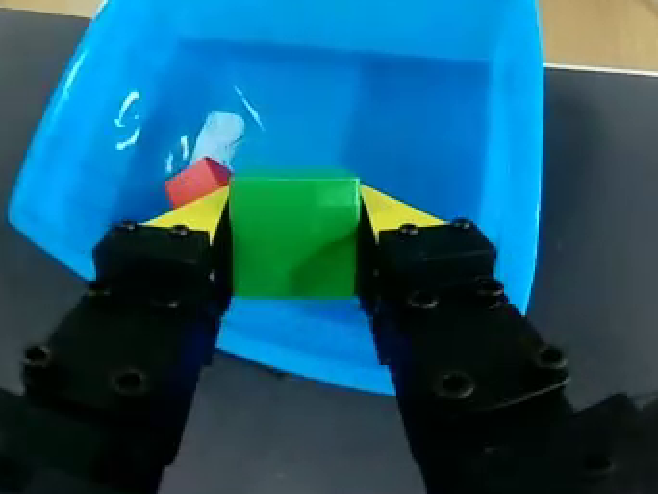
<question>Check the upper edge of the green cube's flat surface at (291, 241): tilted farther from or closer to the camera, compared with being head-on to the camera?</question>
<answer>Closer</answer>
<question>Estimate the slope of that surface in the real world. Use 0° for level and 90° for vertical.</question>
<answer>29°</answer>
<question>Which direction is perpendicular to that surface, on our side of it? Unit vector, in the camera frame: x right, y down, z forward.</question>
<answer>[0.06, 0.32, -0.94]</answer>
